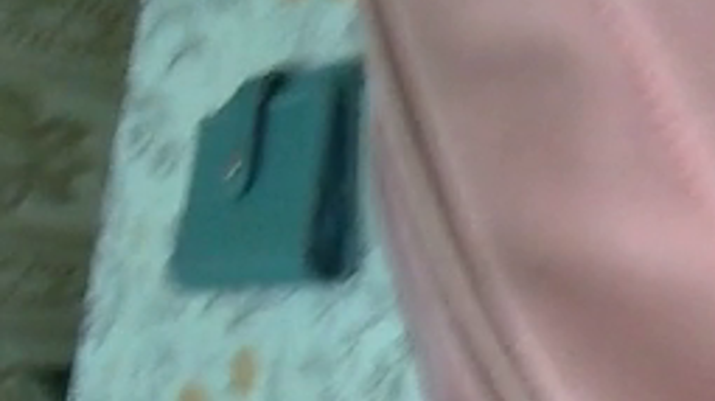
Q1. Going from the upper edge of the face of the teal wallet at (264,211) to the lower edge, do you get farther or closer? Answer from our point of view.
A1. Closer

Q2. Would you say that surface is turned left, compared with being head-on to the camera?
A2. Yes

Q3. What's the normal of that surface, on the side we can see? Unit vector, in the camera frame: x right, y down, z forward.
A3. (-0.87, -0.17, -0.46)

